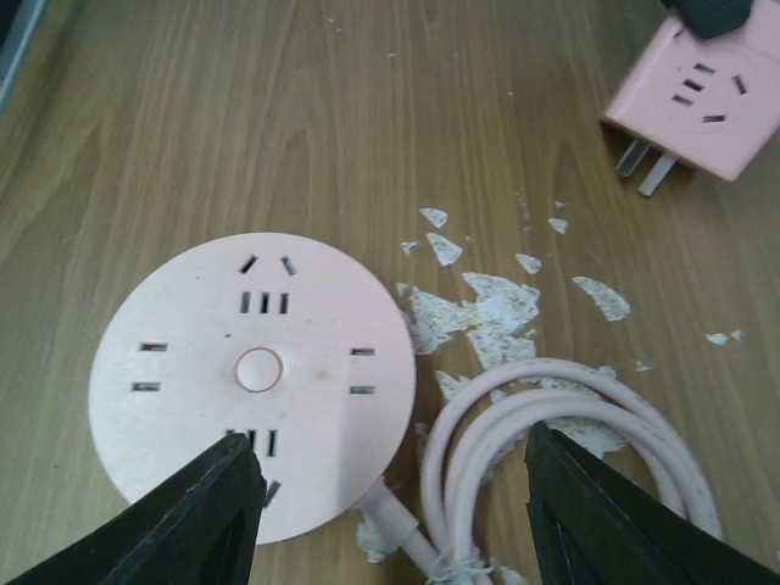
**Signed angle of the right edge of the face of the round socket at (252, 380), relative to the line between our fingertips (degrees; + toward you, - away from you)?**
-7

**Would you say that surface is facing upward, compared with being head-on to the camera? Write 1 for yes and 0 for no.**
1

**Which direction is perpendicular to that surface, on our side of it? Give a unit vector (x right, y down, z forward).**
[0.11, -0.41, -0.91]

